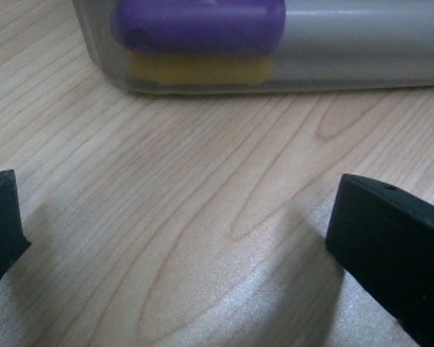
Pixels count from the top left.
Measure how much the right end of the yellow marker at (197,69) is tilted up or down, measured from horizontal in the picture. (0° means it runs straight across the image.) down by 1°
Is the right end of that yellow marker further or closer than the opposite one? further
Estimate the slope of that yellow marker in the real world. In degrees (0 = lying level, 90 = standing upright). 0°
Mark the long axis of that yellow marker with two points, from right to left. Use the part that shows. (270,71) and (127,68)
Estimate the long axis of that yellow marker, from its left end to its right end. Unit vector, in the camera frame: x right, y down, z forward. x=0.97, y=0.01, z=0.24
